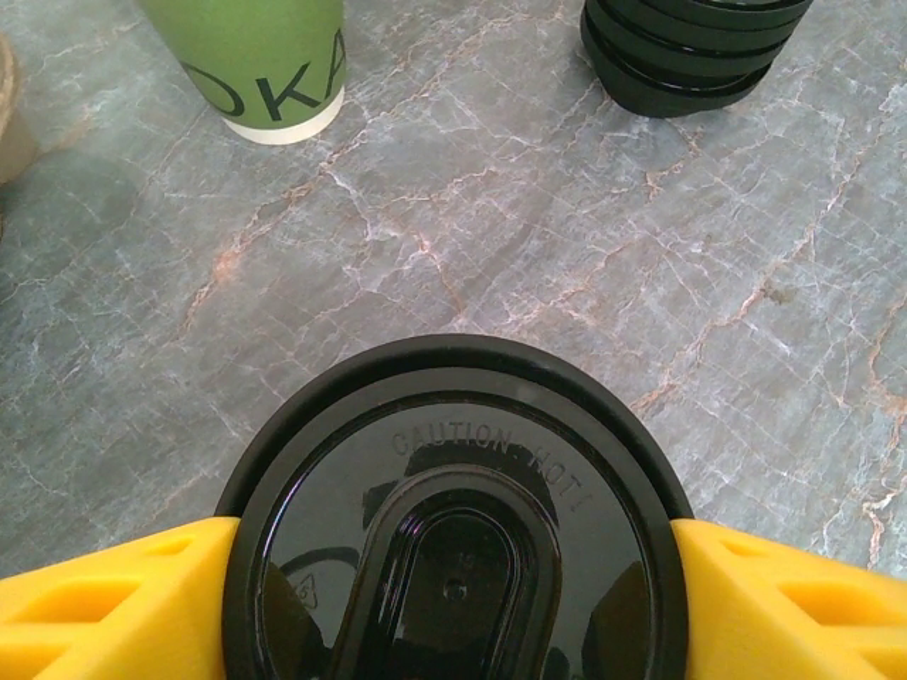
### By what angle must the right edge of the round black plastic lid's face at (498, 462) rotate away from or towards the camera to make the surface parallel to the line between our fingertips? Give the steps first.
Normal (right, down, forward): (-0.01, -0.30, -0.95)
Line between the fingertips: (1.00, -0.02, -0.01)
Result: 0 degrees

